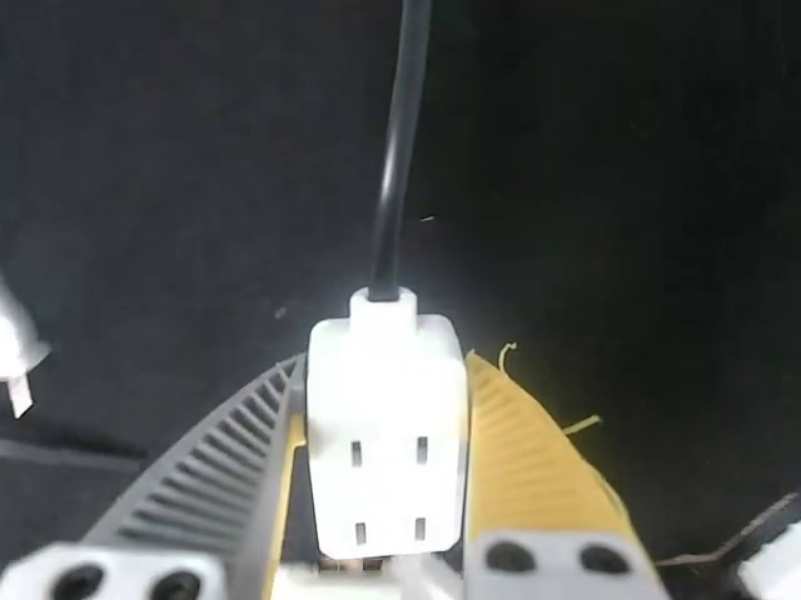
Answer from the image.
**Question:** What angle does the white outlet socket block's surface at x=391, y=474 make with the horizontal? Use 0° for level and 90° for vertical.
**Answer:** 7 degrees.

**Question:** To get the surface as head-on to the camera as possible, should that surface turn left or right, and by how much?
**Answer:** Turn it 5 degrees left.

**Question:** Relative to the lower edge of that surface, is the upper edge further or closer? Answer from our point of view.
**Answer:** Closer.

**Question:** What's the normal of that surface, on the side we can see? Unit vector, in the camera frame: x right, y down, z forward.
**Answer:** (0.08, 0.42, -0.90)

